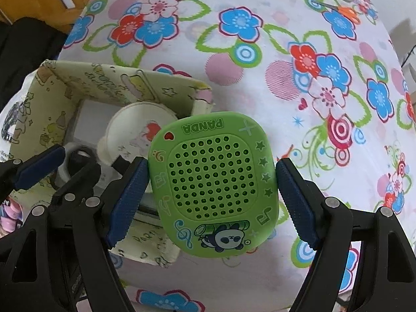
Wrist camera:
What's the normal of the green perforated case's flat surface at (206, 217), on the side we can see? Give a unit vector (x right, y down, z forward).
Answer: (-0.04, 0.05, -1.00)
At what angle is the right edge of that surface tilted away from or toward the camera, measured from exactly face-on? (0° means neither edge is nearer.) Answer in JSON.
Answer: {"direction": "toward", "degrees": 3}
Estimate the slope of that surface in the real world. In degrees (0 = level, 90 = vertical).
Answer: 11 deg
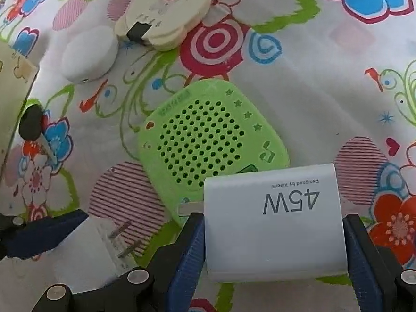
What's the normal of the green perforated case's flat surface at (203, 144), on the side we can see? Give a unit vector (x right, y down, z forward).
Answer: (-0.30, -0.29, -0.91)
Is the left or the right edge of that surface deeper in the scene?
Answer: The left edge
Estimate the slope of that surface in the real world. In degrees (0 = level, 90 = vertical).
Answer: 1 deg
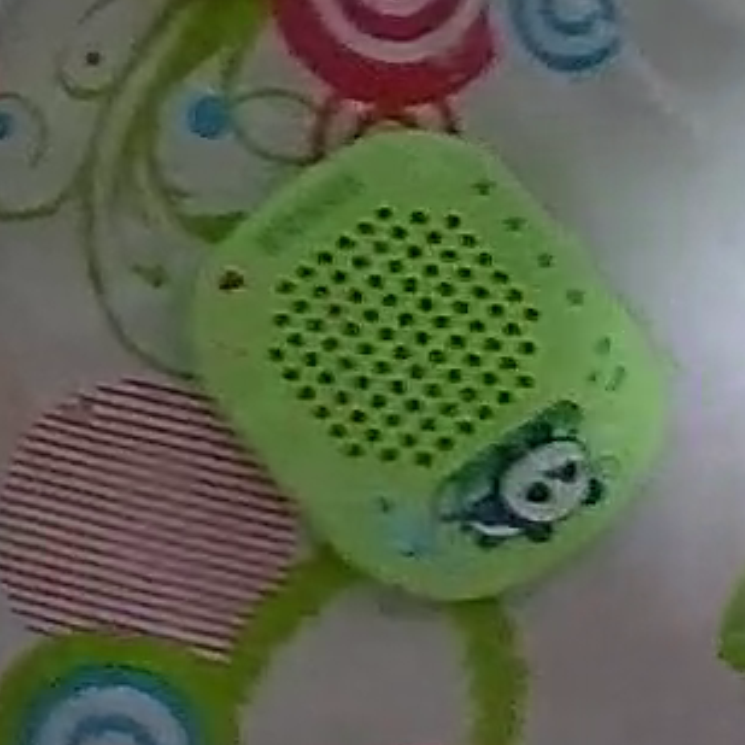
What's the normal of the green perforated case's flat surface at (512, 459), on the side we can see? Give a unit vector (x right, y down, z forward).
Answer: (0.02, -0.02, -1.00)
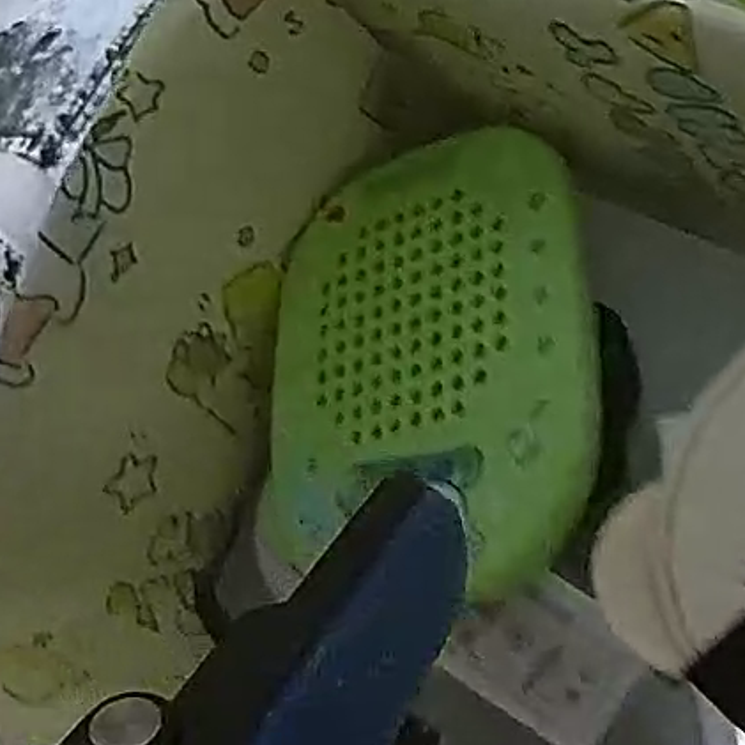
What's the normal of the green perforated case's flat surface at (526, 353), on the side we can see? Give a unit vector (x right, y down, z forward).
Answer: (-0.65, -0.31, -0.69)
